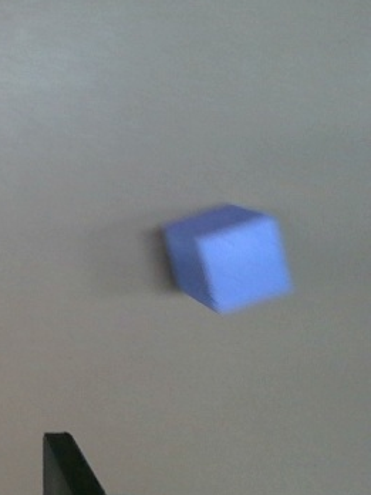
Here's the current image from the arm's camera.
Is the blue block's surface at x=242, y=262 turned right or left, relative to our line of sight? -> Right.
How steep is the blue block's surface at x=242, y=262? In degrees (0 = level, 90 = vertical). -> 2 deg.
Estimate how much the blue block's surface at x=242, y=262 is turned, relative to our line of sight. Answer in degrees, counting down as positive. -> 16
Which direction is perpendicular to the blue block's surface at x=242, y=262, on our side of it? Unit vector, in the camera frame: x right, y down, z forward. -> x=0.44, y=0.22, z=-0.87
